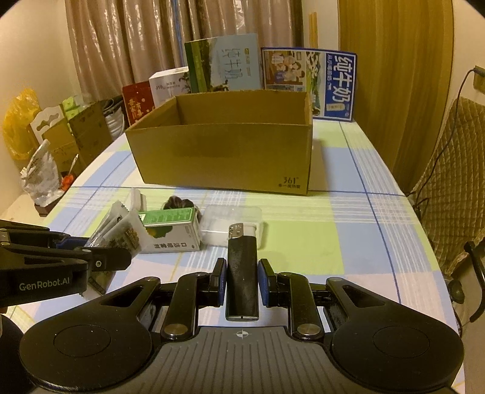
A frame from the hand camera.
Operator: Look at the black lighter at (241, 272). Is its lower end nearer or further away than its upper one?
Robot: nearer
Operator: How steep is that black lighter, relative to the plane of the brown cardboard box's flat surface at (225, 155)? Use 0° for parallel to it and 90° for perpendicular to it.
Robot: 75°
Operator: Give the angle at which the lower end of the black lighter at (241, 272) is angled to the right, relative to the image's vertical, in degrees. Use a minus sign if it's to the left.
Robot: 2
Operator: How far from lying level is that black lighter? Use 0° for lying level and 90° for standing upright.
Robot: 2°
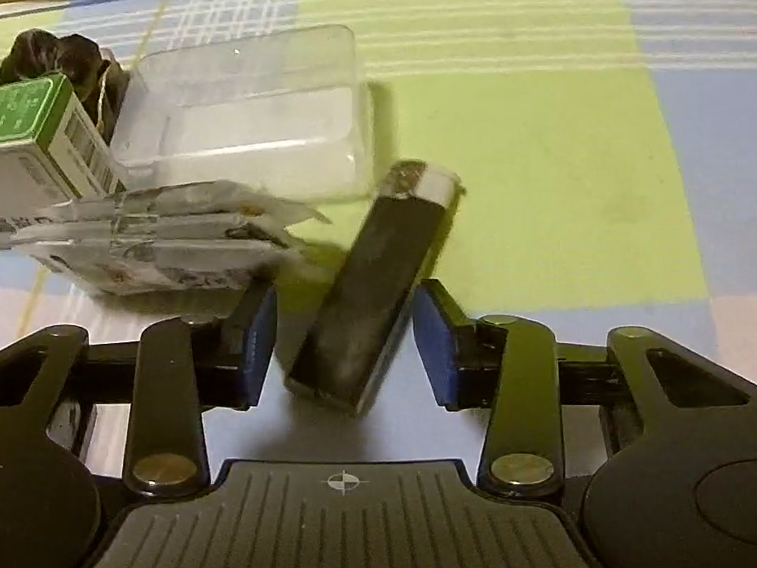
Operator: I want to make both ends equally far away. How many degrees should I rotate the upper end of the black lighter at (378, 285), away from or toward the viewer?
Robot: turn it 21° toward the viewer
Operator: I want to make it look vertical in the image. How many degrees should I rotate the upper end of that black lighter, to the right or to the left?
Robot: turn it 24° to the left
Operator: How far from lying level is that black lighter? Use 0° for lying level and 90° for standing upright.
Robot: 1°
